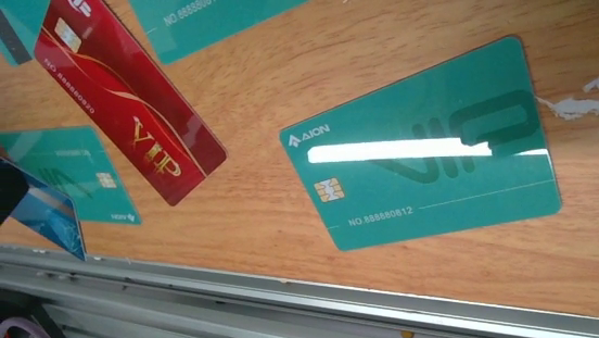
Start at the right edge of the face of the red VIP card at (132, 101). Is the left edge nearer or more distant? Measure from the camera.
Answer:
More distant.
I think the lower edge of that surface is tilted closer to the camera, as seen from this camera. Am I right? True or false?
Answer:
False.
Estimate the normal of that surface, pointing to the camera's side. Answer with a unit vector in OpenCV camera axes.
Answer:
x=-0.48, y=0.43, z=-0.77
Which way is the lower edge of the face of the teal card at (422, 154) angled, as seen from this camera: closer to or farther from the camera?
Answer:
Farther from the camera.
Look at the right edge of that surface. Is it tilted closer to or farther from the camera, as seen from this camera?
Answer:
Closer to the camera.
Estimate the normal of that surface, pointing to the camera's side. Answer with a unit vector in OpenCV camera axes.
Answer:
x=-0.48, y=0.43, z=-0.77
